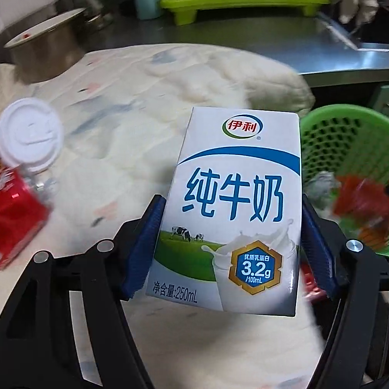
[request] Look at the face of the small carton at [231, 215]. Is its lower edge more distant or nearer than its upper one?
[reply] nearer
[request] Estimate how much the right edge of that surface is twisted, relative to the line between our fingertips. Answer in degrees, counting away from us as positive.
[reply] -4
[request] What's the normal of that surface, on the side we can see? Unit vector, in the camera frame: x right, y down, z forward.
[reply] (-0.19, -0.37, -0.91)
